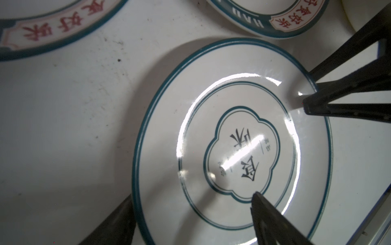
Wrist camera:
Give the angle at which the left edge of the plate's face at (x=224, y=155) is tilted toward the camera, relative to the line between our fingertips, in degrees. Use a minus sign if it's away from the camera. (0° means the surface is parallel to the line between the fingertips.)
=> 18
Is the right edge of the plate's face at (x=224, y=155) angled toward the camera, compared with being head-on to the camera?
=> No.
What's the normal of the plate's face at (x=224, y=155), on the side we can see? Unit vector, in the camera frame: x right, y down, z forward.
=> (0.32, 0.04, -0.95)
